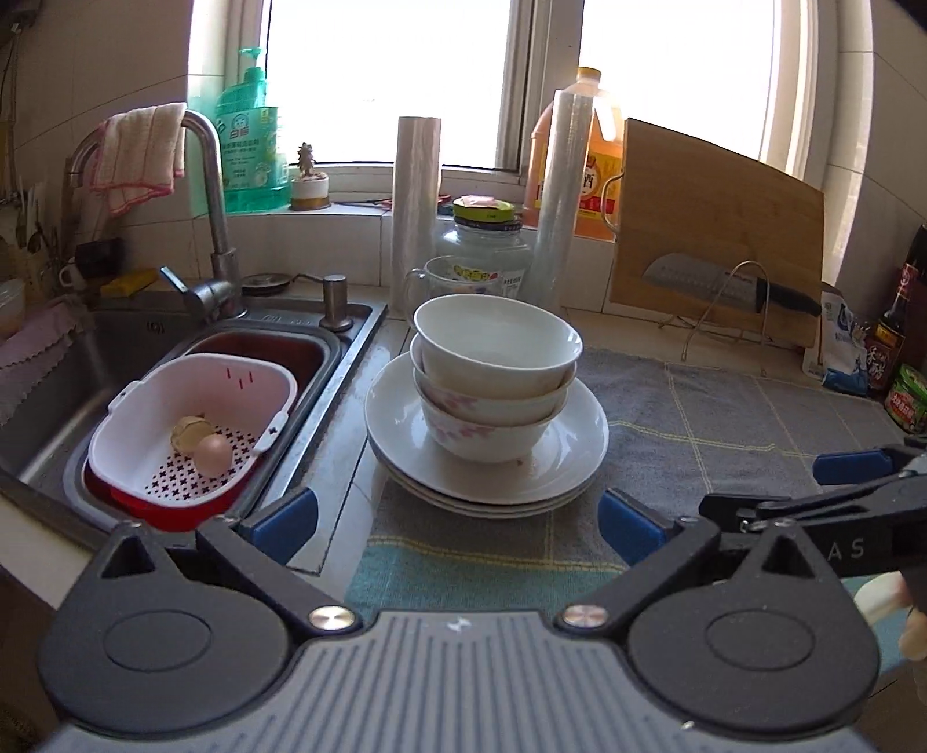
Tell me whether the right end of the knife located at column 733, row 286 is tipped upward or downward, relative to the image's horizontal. downward
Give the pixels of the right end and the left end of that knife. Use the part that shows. column 821, row 309 and column 643, row 267
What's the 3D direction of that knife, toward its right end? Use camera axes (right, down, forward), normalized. x=0.99, y=0.11, z=-0.08
